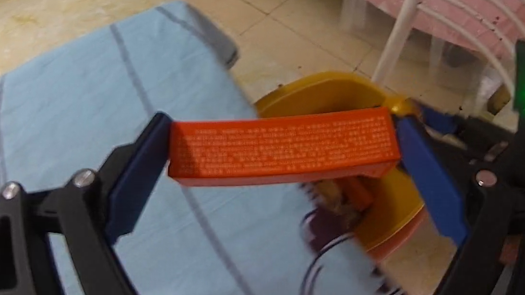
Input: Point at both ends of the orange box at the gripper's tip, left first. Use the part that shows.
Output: (167, 155) and (397, 136)
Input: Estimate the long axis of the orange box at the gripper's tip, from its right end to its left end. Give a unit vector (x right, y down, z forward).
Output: [-1.00, 0.07, 0.01]
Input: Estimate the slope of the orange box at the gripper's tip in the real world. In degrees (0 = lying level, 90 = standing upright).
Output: 2 deg
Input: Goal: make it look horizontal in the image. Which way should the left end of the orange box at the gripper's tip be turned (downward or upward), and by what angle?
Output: turn it 5 deg upward
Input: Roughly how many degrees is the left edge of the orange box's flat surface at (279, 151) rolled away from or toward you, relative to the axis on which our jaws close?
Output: 1 deg toward me
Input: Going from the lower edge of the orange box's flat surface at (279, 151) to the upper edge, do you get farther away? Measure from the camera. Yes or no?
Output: yes
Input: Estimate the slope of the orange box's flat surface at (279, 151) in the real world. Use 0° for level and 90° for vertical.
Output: 8 deg
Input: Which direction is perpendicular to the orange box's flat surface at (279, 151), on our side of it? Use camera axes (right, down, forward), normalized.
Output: [-0.03, -0.27, -0.96]
